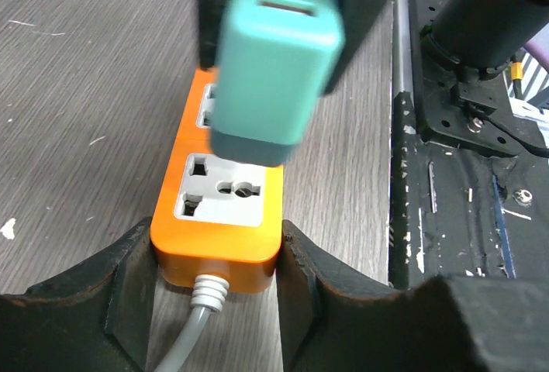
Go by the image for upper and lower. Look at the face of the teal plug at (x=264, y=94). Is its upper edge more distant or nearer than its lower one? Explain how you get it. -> Normal (right, down, forward): [-0.01, 0.80, -0.61]
Result: Nearer
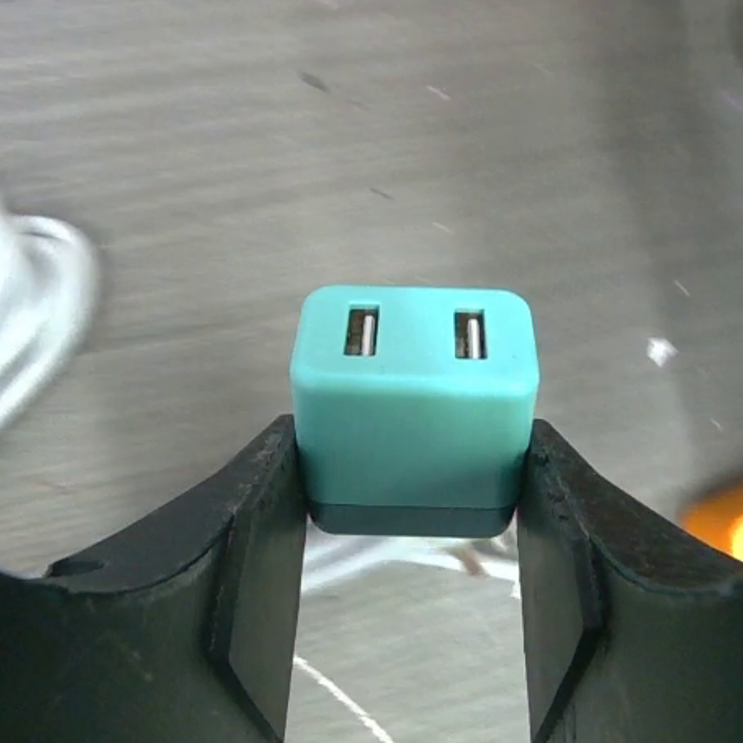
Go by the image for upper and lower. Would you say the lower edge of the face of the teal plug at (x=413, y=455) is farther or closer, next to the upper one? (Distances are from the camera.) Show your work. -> Normal (right, down, forward): [-0.07, 0.61, -0.79]
Result: Farther
